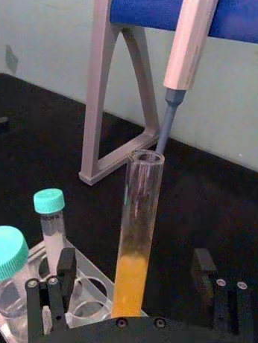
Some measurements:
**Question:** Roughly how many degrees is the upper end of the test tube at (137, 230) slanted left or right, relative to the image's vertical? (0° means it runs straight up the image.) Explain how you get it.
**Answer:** Ends: upper (148, 150); lower (124, 319)
Result: 8 degrees right

